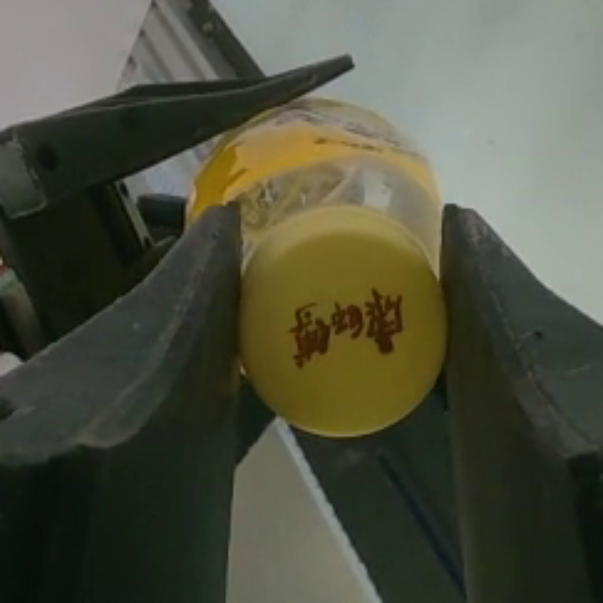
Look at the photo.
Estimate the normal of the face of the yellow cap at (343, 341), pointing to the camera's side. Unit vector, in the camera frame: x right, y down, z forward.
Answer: [0.01, 0.16, -0.99]
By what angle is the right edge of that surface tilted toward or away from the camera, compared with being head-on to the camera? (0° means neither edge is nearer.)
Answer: 3° away
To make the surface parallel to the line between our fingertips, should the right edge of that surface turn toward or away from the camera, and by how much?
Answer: turn it 4° toward the camera
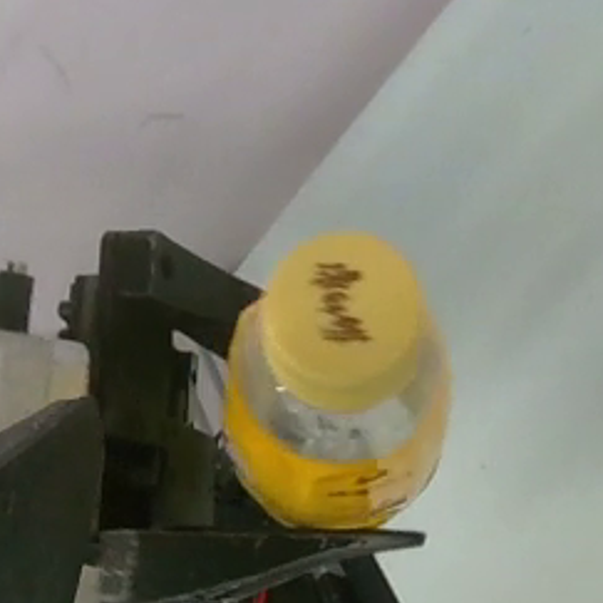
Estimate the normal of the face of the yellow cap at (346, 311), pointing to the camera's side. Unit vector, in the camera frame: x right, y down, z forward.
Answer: [-0.14, -0.30, -0.94]
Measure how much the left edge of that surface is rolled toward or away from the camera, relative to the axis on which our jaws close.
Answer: 3° away
